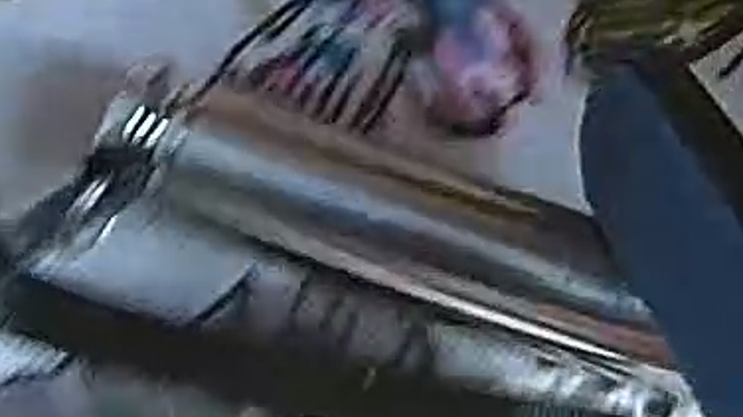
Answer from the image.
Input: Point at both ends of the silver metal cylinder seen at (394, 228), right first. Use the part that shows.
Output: (683, 328) and (108, 110)
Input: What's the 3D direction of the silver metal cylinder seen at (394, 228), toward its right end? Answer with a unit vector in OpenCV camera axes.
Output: x=0.92, y=0.38, z=0.13
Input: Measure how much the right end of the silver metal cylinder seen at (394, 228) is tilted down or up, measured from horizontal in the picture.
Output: 21° down
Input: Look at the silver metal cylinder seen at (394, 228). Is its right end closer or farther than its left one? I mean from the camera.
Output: Farther
